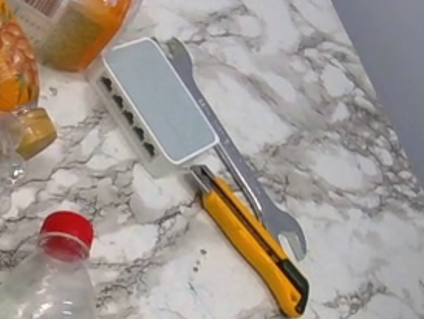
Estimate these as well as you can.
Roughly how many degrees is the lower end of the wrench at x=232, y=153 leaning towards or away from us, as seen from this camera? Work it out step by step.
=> Ends: lower x=298, y=260; upper x=165, y=44
Axis, upper to lower (right, down, forward): x=0.53, y=0.85, z=-0.07
Result: towards by 4°
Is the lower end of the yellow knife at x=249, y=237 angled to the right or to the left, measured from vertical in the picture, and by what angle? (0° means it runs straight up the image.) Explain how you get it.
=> Ends: lower x=308, y=310; upper x=192, y=166
Result: right by 39°
